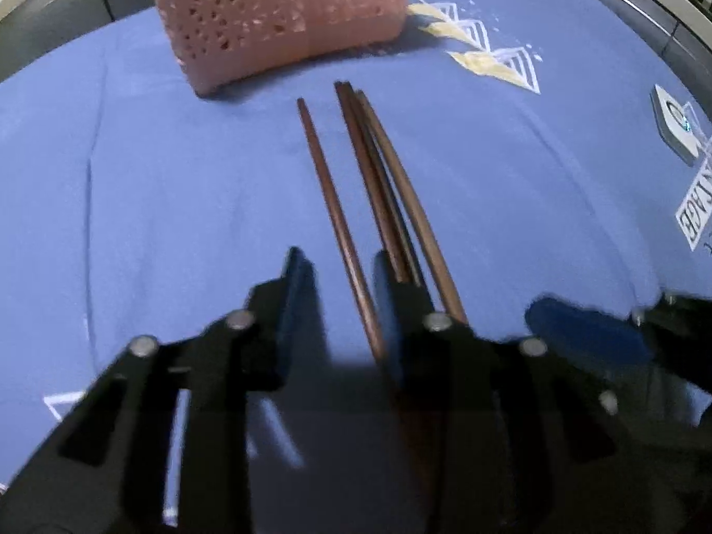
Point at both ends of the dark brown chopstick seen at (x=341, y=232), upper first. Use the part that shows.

(x=299, y=98) and (x=384, y=364)

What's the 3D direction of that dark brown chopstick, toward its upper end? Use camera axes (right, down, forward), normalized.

[-0.30, -0.91, 0.28]

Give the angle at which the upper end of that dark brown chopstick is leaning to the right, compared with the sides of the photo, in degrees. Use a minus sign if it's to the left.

-18

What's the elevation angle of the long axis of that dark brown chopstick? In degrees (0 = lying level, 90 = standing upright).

1°

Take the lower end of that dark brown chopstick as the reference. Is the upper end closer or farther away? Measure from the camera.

Farther away

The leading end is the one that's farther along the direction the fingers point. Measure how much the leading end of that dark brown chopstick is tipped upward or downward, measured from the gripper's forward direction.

Up by 42°

